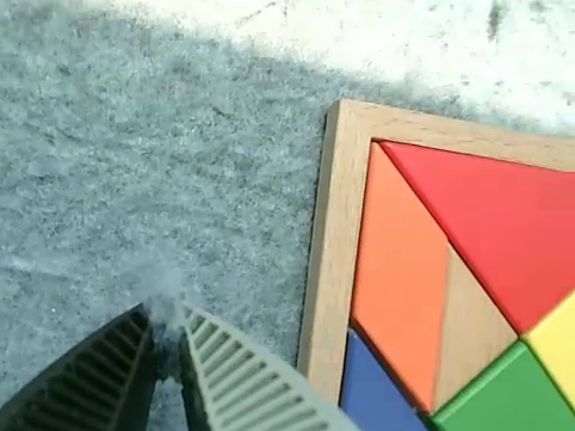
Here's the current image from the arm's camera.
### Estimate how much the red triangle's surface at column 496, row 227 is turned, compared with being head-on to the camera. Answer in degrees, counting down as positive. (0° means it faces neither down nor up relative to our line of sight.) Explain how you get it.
Normal (right, down, forward): [0.36, -0.09, -0.93]
Result: -5

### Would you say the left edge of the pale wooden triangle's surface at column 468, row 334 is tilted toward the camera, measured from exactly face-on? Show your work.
Normal (right, down, forward): [0.35, -0.07, -0.93]
Result: Yes.

